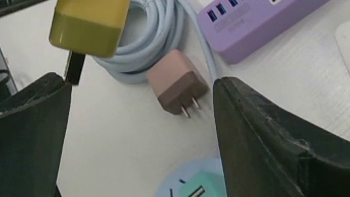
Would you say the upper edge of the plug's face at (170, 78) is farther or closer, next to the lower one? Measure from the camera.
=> farther
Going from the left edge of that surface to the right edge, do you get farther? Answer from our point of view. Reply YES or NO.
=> NO
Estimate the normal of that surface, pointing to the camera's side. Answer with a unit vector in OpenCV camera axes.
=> (-0.51, -0.29, -0.81)
